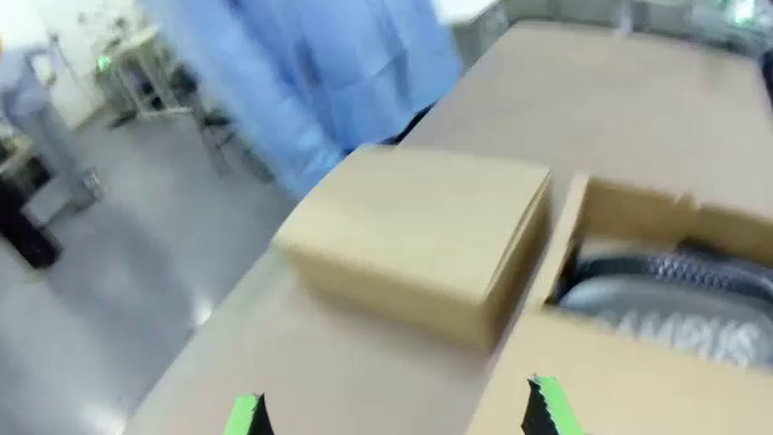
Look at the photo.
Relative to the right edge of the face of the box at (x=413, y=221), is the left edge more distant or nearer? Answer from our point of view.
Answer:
more distant
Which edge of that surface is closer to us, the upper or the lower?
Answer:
the lower edge
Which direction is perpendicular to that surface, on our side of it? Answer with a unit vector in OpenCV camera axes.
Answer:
[-0.25, -0.72, -0.65]
